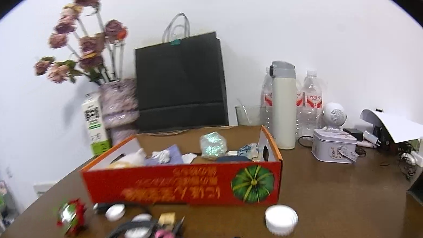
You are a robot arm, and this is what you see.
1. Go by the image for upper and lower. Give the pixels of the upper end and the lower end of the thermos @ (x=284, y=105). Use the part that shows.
(x=283, y=61) and (x=282, y=149)
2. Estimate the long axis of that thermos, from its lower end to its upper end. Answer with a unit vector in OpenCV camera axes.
(-0.08, -0.98, -0.17)
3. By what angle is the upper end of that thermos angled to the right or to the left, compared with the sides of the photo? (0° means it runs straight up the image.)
0 degrees.
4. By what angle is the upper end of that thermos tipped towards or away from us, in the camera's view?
Towards by 6 degrees.
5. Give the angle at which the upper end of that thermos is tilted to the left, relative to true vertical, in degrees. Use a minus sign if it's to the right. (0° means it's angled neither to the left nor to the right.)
-1
